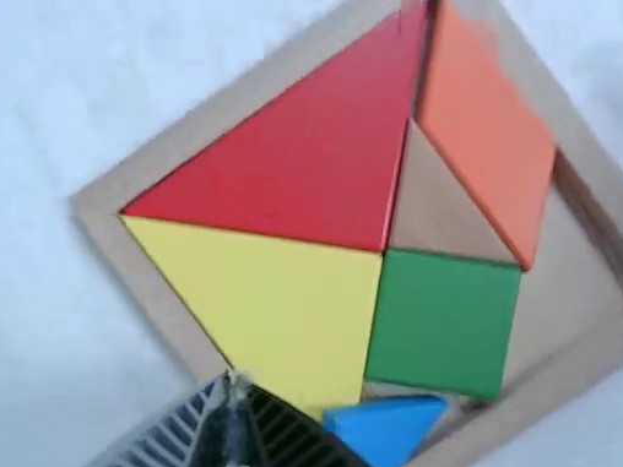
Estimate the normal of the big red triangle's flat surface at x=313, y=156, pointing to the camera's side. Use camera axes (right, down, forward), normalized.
(0.06, -0.07, -1.00)

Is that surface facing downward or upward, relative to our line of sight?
up

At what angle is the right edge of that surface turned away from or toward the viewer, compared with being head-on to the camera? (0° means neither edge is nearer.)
away by 4°

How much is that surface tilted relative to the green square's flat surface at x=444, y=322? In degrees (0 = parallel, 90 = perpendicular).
3°

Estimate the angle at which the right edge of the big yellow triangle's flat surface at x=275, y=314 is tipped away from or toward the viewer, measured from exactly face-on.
0°

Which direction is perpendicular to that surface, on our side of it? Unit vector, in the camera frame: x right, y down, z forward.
(0.06, -0.02, -1.00)

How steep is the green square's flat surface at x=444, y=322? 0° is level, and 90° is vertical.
0°

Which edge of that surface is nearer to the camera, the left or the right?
left

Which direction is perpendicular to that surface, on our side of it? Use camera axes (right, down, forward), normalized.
(0.08, -0.02, -1.00)

